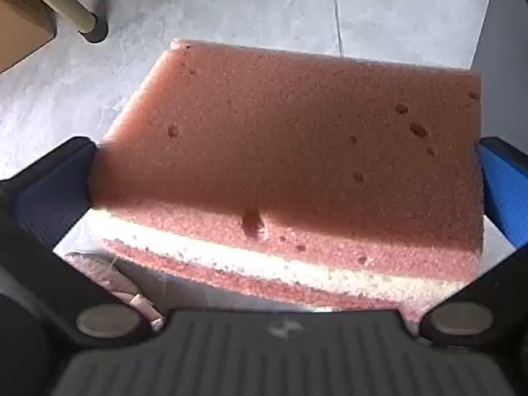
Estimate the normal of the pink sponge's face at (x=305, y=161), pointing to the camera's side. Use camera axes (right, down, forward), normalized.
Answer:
(-0.07, -0.65, -0.76)
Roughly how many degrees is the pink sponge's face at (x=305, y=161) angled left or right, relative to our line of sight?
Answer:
Left by 2°.
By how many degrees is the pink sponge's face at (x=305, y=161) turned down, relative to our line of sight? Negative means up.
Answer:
-44
